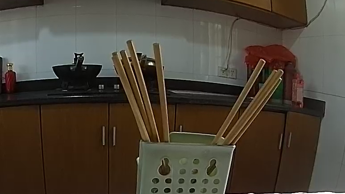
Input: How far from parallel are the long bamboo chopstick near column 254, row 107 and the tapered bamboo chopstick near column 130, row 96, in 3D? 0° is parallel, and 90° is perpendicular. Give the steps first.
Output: Ends: upper column 279, row 69; lower column 226, row 144
Axis, lower to upper (right, down, forward): x=0.48, y=-0.83, z=-0.27
Other ends: upper column 113, row 52; lower column 146, row 141
Other axis, lower to upper: x=-0.22, y=-0.87, z=-0.44
Result: 43 degrees
